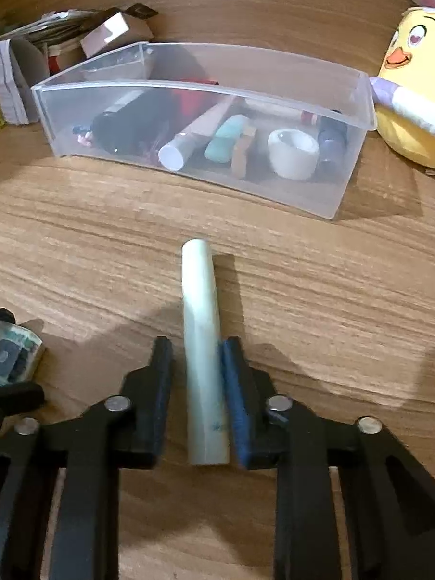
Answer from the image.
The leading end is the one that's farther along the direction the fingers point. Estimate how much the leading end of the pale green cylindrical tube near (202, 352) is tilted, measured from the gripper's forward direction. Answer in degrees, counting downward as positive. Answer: -39
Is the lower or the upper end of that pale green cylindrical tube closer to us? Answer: lower
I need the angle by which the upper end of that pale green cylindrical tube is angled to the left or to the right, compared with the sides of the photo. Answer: 3° left
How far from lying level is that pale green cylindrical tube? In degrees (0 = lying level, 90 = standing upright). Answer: 1°
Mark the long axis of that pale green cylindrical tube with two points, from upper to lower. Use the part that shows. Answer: (196, 239) and (208, 464)
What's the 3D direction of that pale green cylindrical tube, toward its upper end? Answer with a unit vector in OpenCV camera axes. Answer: (-0.08, -0.84, 0.54)
